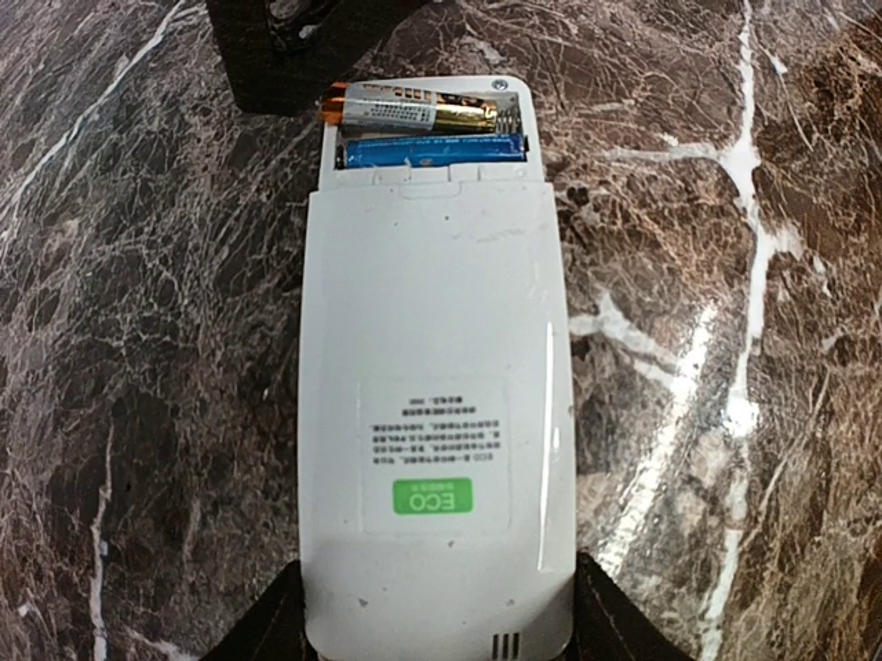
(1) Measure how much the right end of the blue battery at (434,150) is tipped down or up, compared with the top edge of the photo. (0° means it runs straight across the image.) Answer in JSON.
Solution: {"direction": "up", "degrees": 2}
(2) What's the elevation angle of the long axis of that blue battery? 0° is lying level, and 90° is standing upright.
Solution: 1 degree
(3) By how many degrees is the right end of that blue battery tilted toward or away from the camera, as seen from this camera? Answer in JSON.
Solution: {"direction": "toward", "degrees": 3}
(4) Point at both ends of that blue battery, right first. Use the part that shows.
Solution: (524,149) and (344,156)
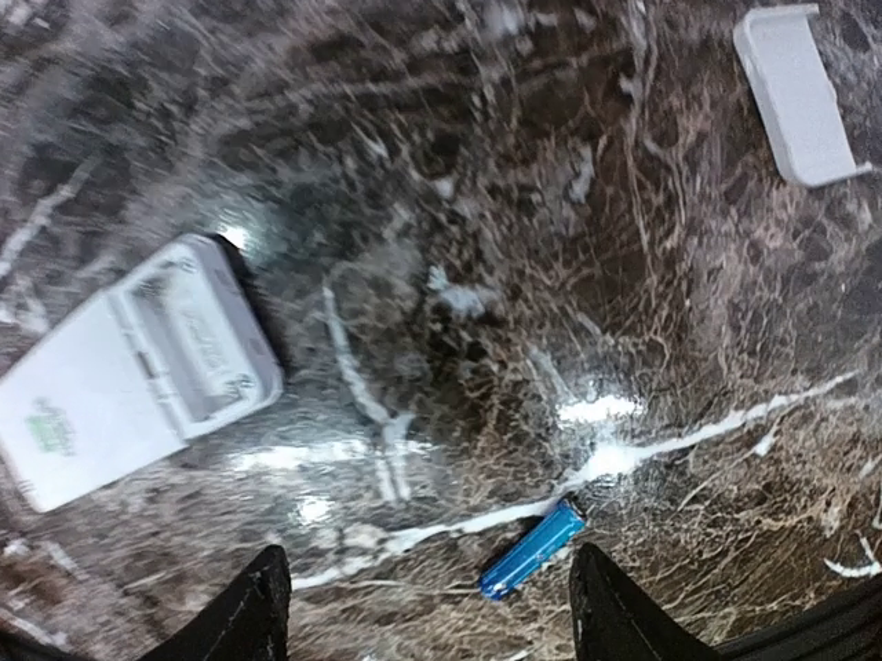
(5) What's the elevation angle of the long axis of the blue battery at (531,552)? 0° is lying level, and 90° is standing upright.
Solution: 0 degrees
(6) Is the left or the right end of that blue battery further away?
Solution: left
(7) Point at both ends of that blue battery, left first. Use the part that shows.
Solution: (483,594) and (578,507)
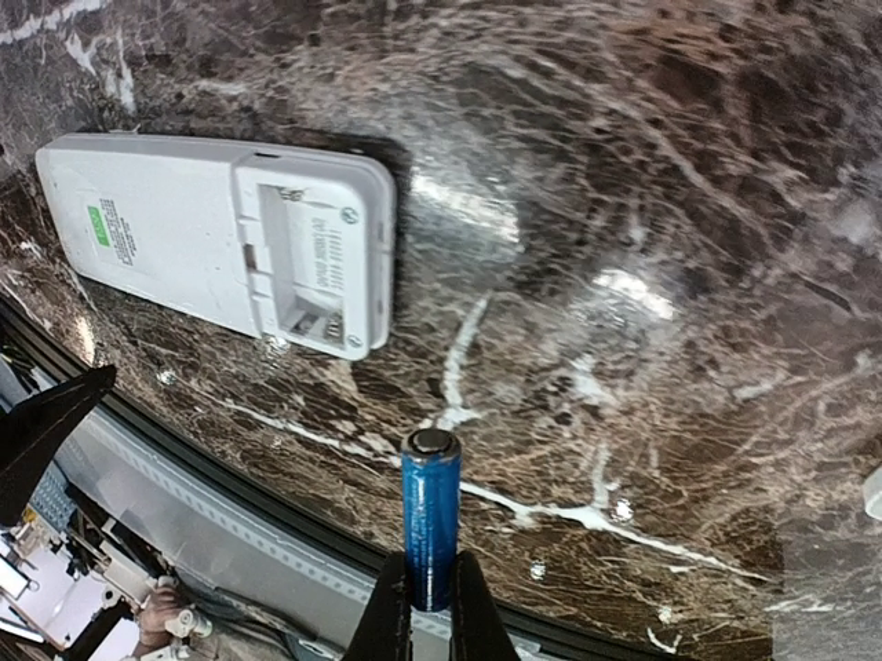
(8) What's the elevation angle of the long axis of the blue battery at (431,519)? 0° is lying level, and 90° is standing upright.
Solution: 21 degrees
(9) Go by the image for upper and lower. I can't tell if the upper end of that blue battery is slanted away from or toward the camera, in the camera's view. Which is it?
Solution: toward
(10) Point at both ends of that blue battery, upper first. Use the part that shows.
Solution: (431,428) and (431,610)
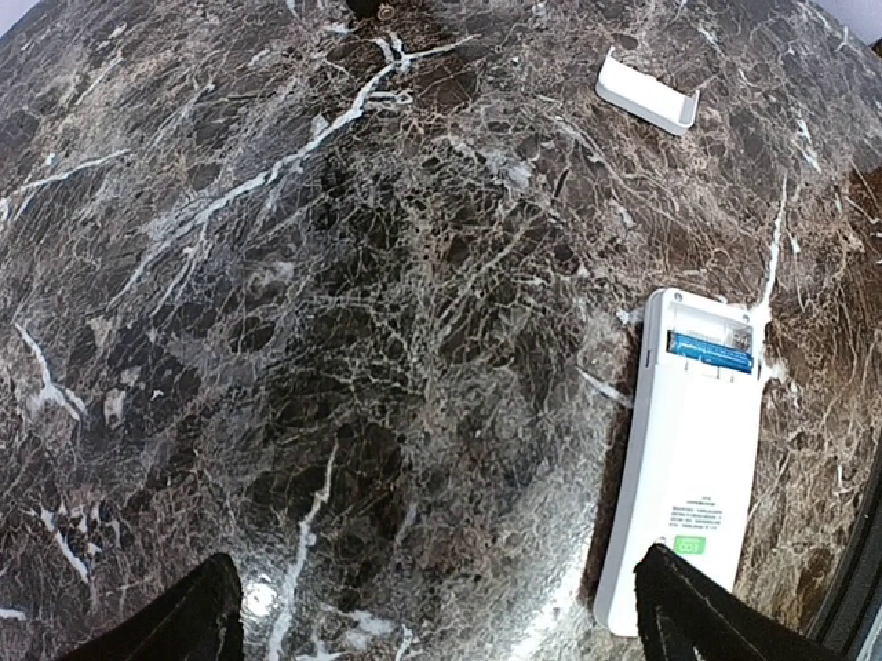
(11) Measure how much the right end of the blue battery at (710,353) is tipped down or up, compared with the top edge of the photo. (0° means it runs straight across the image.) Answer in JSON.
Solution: {"direction": "down", "degrees": 15}
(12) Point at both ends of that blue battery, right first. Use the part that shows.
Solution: (753,364) and (667,341)
